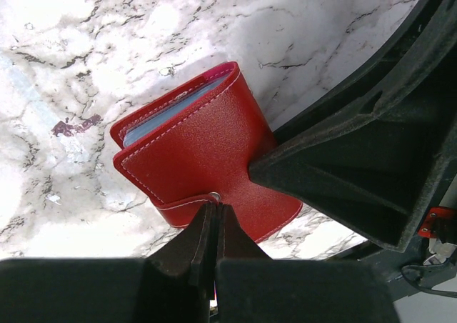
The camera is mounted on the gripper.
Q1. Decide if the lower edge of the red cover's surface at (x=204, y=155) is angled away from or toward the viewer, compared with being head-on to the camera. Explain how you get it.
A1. Normal (right, down, forward): (0.29, 0.47, -0.83)
Result: away

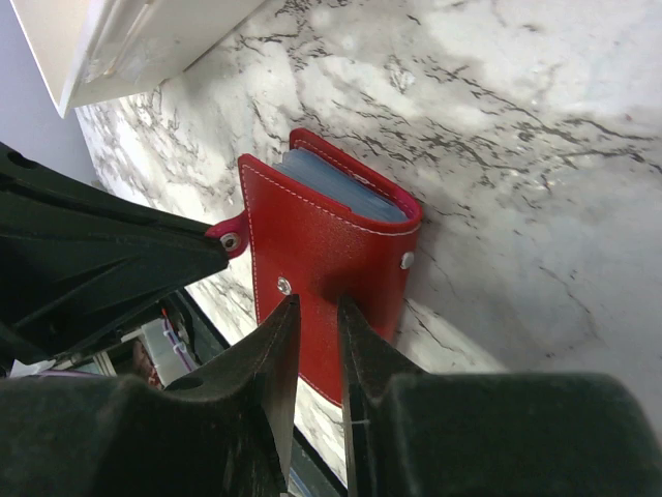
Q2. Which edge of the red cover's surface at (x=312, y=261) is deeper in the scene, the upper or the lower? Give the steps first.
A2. Normal (right, down, forward): (-0.65, 0.42, -0.64)
Result: lower

